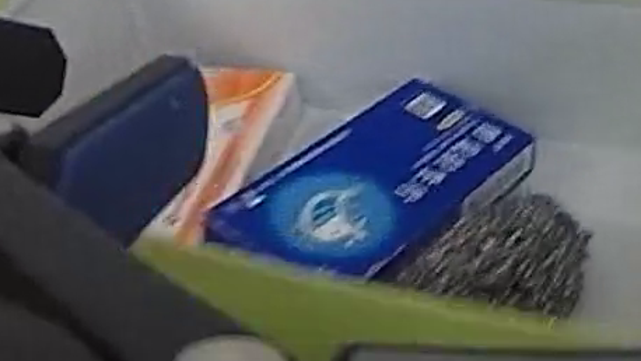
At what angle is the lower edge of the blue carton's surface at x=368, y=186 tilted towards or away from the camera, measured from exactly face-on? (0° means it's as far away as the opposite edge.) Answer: 47° towards the camera
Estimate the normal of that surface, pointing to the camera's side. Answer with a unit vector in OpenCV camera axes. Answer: x=-0.01, y=-0.74, z=-0.67
